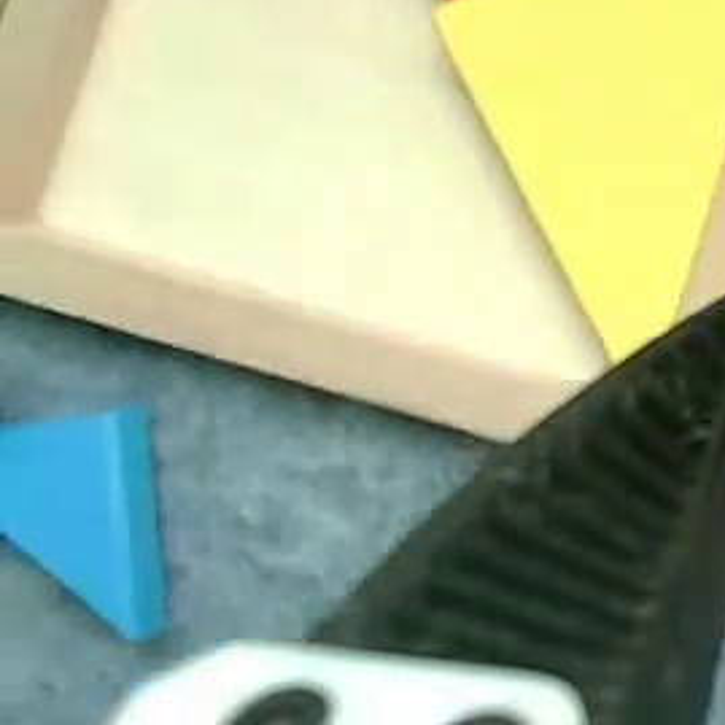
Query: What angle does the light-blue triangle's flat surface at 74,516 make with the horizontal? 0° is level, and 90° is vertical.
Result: 2 degrees
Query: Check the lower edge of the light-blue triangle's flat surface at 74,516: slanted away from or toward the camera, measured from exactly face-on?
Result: away from the camera
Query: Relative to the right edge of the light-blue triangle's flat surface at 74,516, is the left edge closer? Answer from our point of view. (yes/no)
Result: no
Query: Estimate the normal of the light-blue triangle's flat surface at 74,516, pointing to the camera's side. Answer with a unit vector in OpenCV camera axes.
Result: [-0.40, 0.10, -0.91]
